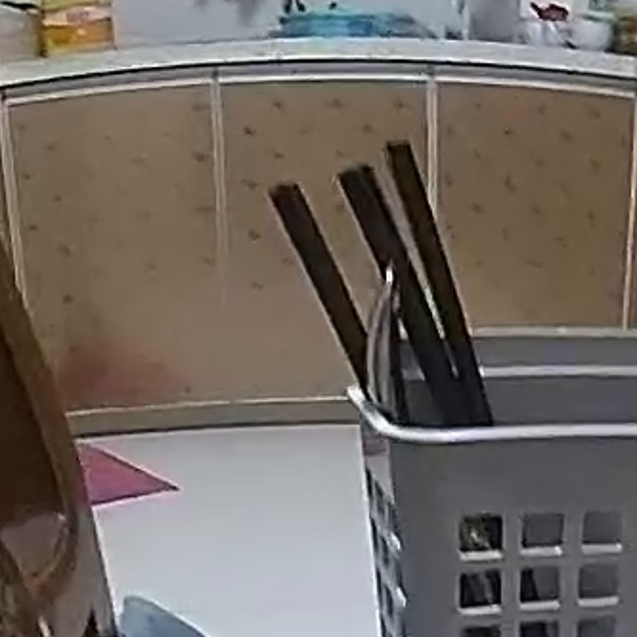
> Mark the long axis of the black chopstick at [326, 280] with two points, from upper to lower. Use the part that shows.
[280, 183] and [371, 378]
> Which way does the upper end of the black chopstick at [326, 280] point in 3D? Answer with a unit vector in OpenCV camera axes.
(-0.37, -0.90, 0.21)
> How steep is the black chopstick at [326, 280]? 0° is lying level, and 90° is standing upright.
60 deg
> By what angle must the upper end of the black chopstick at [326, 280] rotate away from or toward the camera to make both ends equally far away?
turn it toward the camera by 14 deg
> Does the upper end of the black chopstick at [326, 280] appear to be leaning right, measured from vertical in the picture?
no
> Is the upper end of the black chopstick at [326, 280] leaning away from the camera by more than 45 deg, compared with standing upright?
no
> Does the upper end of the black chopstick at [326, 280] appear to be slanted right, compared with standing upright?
no
